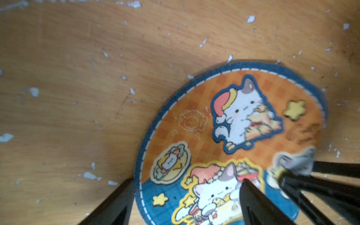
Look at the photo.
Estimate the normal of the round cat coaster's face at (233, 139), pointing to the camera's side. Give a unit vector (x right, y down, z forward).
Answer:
(0.26, 0.22, -0.94)
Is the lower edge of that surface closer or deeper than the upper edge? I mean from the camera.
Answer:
deeper
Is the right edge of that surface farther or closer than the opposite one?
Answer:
farther
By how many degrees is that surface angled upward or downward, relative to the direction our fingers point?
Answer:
up by 14°
